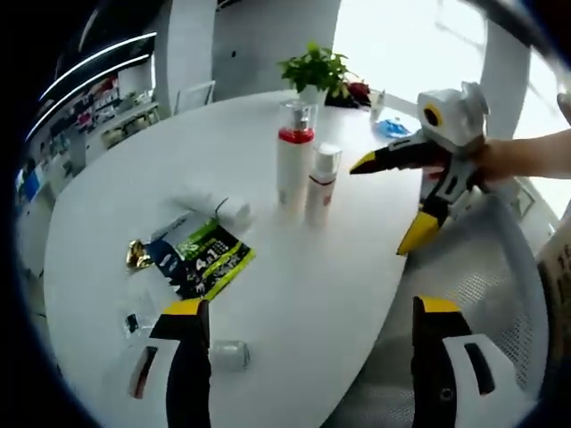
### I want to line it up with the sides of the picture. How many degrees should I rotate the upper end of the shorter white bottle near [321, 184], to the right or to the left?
Turn it 12 degrees left.

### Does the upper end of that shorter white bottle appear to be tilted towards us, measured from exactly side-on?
Yes.

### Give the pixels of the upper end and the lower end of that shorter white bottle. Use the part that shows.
[330, 143] and [313, 225]

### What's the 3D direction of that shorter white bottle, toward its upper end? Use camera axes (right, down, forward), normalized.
(0.06, -0.75, -0.66)

